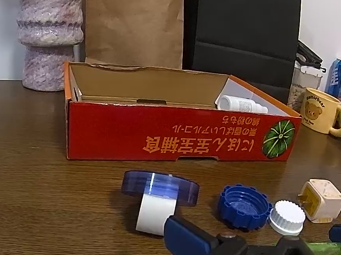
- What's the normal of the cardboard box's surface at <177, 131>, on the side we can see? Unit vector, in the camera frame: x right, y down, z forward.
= x=0.31, y=0.45, z=-0.83
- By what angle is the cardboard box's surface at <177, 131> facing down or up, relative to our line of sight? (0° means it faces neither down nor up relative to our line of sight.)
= 30° down.
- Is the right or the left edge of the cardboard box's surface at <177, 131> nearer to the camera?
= The left edge.
